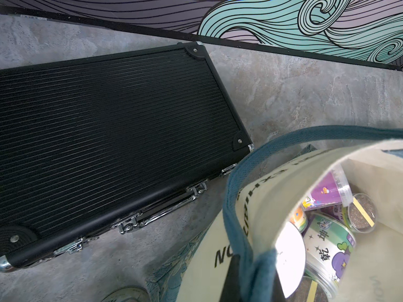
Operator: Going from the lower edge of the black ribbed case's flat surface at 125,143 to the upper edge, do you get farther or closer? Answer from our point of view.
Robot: Farther.
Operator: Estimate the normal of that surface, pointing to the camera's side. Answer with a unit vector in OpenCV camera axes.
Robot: x=0.09, y=-0.33, z=-0.94
